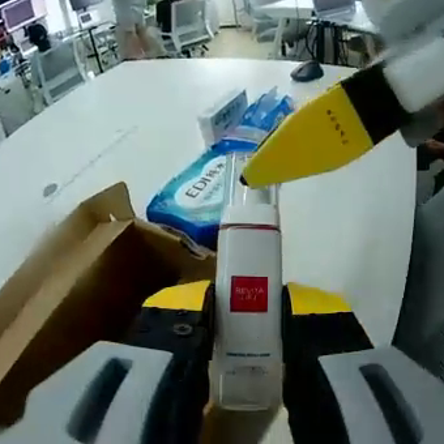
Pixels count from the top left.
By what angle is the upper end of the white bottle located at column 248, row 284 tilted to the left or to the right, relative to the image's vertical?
1 deg to the right.

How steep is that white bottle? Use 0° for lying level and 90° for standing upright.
25 deg.

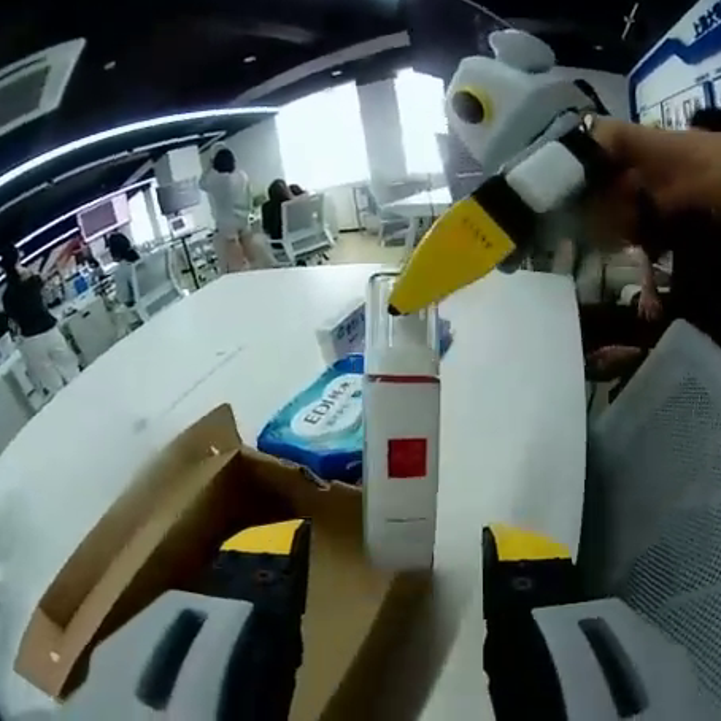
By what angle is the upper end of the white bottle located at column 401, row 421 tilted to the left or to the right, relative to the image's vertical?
2 deg to the right.

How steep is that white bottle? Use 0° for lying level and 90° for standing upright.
51 deg.

